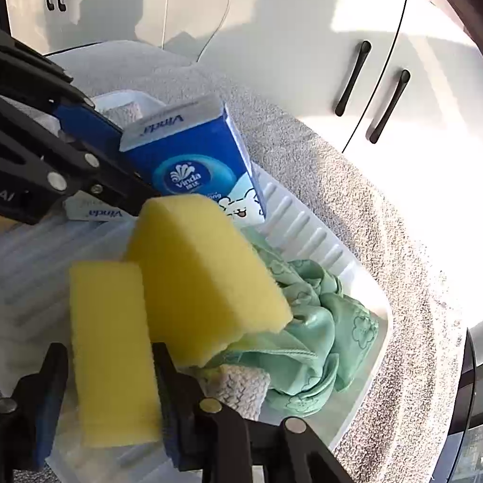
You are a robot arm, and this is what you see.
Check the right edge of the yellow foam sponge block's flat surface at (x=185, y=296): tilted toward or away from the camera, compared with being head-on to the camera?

Toward

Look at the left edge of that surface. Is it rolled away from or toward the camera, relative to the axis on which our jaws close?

Away

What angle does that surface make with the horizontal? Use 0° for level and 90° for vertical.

63 deg

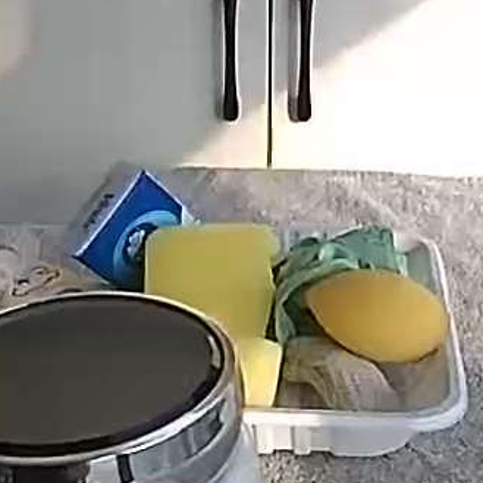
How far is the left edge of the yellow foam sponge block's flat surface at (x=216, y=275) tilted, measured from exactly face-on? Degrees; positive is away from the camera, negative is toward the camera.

-1

